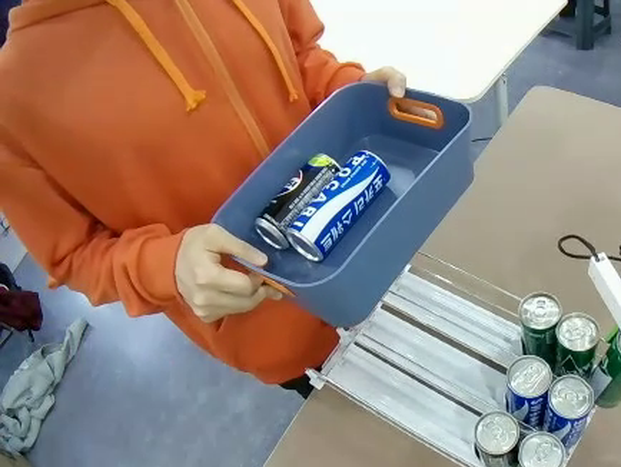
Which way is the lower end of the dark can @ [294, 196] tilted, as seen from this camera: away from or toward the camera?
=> Toward the camera
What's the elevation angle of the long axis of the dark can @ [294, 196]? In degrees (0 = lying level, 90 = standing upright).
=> 2 degrees
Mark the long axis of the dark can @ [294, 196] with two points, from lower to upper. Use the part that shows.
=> [259, 237] and [331, 157]
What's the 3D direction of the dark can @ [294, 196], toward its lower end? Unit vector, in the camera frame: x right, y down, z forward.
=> [-0.62, 0.73, -0.28]
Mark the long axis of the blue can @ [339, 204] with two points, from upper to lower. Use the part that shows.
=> [381, 159] and [298, 251]
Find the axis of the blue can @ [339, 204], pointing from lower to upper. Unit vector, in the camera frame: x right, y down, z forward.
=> [0.62, -0.71, 0.33]
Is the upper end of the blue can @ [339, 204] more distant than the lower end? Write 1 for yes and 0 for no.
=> 1
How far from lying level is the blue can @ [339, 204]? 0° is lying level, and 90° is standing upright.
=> 1 degree
